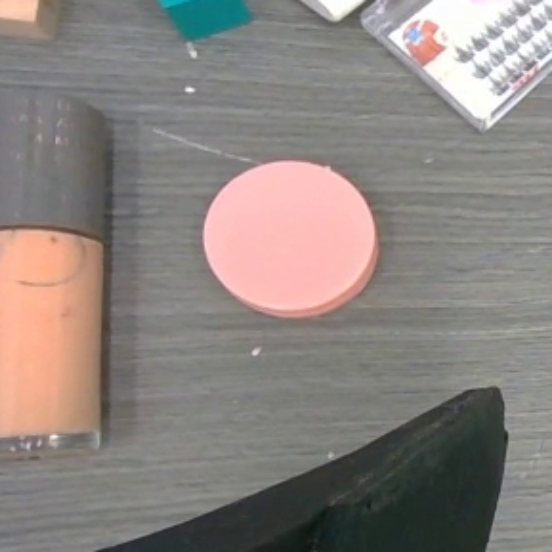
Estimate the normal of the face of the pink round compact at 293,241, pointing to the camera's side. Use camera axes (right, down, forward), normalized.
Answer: [-0.20, -0.21, -0.96]
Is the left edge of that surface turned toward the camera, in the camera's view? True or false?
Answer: false
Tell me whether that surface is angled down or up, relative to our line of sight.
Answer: up
